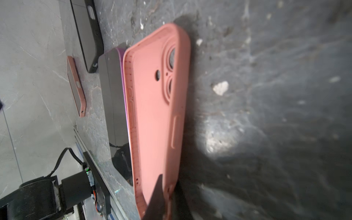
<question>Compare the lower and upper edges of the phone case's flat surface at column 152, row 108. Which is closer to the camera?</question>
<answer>The upper edge.</answer>
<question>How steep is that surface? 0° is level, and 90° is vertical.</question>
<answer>1°.</answer>
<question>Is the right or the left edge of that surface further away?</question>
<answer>The left edge.</answer>
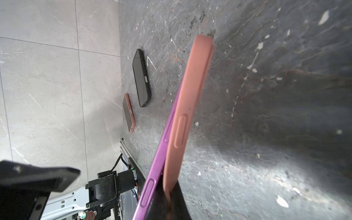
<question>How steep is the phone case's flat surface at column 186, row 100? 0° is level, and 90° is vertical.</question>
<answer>58°.</answer>
